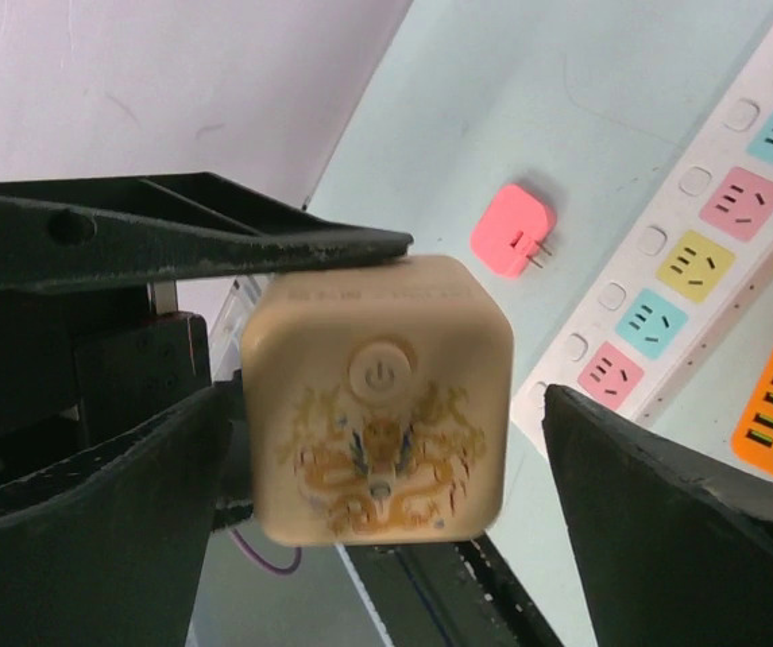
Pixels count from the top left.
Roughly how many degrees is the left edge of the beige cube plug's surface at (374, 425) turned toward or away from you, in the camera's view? 2 degrees toward
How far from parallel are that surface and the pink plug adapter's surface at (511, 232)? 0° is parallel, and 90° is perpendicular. 54 degrees
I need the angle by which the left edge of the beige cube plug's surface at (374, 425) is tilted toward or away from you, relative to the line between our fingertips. 3 degrees toward
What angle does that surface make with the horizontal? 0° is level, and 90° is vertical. 56 degrees
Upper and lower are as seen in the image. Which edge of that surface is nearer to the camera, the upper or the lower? Upper
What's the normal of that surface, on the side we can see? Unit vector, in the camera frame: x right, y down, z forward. (0.05, 0.30, -0.95)
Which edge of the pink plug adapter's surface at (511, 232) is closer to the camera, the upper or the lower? Lower
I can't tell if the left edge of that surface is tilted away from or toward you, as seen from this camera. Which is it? Away
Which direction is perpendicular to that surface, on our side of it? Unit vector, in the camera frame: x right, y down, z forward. (-0.72, -0.11, -0.69)
